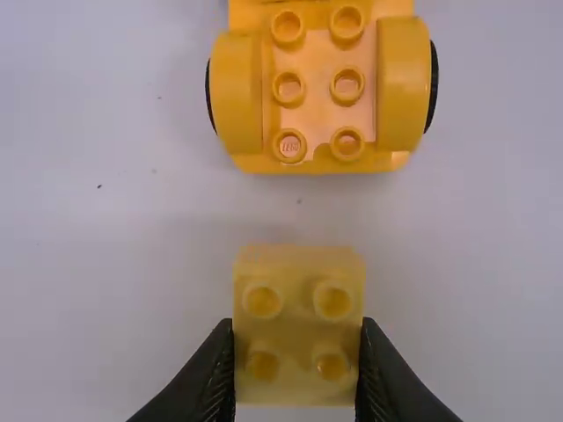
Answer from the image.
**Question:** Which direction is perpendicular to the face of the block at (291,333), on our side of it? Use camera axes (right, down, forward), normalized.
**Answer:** (-0.08, 0.07, -0.99)

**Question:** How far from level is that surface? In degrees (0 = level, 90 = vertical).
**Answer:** 4 degrees

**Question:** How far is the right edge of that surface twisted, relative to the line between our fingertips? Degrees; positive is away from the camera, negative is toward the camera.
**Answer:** -3

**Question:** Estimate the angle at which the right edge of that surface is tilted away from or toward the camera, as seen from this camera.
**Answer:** toward by 3 degrees

